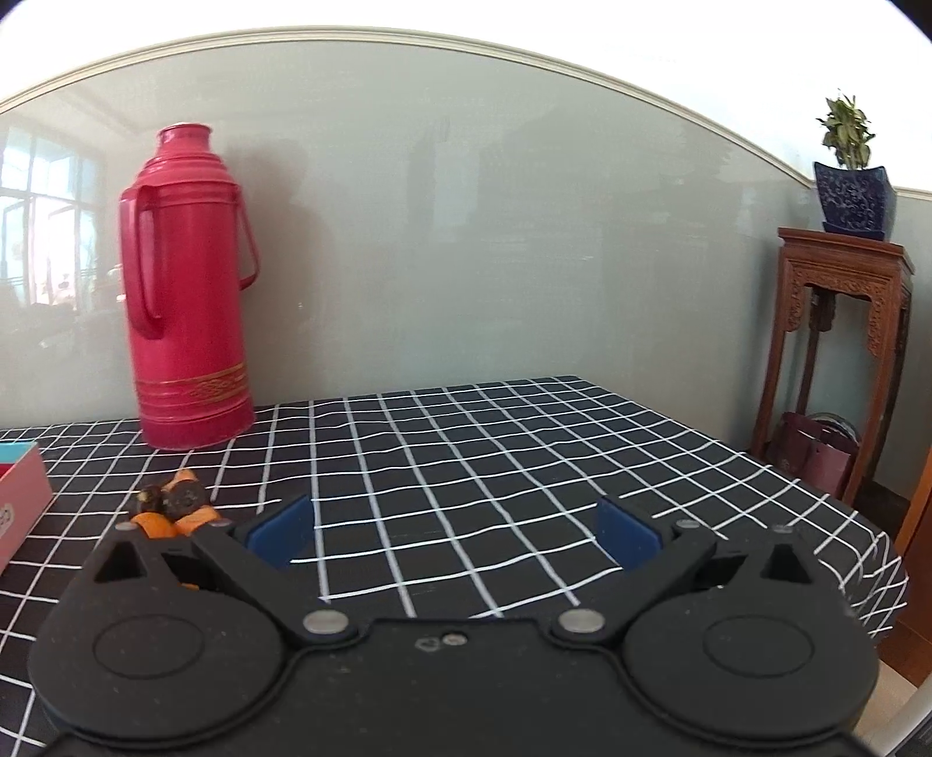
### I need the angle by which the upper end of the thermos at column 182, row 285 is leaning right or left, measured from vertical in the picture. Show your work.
Ends: upper column 191, row 123; lower column 199, row 447
Result: 1° left.

